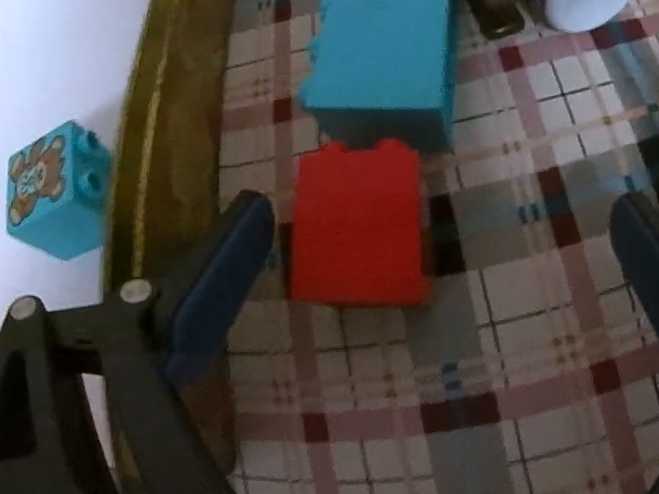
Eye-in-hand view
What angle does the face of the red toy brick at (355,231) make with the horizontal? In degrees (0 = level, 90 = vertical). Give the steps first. Normal (right, down, forward): [-0.32, -0.16, -0.93]
Up: [-0.34, -0.19, -0.92]
Result: 2 degrees
